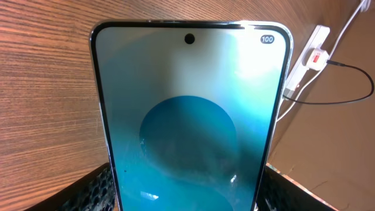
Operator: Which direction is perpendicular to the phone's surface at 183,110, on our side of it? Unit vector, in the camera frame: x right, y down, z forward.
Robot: x=-0.01, y=0.34, z=-0.94
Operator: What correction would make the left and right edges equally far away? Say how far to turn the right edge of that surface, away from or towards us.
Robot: Turn it away from us by 2°.
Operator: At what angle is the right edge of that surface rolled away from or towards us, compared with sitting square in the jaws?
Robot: 0°.
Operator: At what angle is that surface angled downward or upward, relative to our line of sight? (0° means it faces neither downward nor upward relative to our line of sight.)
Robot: Downward by 22°.
